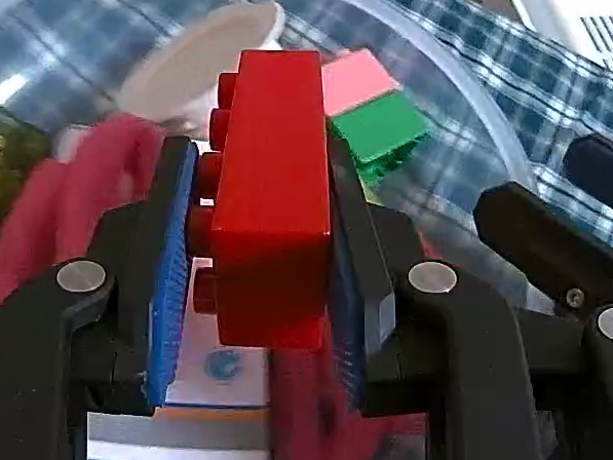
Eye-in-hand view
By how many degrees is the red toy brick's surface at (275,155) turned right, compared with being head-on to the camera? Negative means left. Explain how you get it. Normal (right, down, forward): (0.02, -0.71, -0.71)
Result: 0
